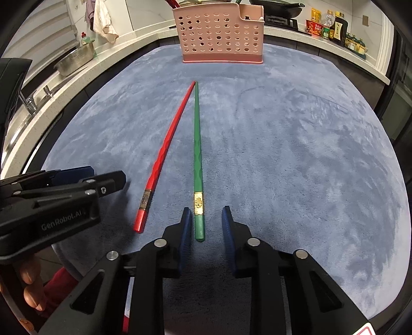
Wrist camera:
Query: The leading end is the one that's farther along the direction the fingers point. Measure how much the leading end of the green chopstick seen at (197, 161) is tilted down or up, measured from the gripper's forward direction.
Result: 43 degrees up
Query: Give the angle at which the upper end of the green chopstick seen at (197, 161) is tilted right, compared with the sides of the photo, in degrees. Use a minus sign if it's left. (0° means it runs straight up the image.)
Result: -1
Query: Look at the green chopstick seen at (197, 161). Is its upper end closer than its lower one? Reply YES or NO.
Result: NO
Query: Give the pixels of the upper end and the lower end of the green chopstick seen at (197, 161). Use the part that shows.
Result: (196, 81) and (200, 241)
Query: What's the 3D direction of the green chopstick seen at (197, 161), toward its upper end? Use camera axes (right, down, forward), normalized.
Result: x=-0.05, y=-0.82, z=0.57
